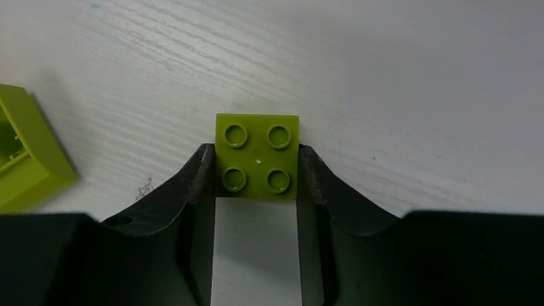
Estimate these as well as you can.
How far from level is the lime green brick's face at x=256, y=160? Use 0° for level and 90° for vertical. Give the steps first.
Normal (right, down, forward): (0.03, 0.06, -1.00)
Up: (0.02, 0.07, -1.00)
Result: 1°

